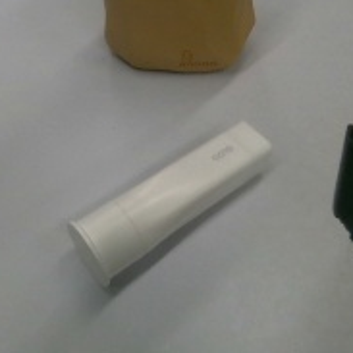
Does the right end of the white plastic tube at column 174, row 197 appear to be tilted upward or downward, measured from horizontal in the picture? Up
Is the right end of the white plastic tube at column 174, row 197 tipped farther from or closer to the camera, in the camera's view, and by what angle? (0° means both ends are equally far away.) Farther by 27 deg
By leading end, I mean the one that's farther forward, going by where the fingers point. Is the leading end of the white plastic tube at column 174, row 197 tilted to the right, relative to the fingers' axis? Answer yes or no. Yes
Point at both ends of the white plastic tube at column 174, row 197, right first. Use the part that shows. column 267, row 138 and column 82, row 255
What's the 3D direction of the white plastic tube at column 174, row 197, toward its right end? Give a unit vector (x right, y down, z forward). (0.76, -0.47, 0.46)
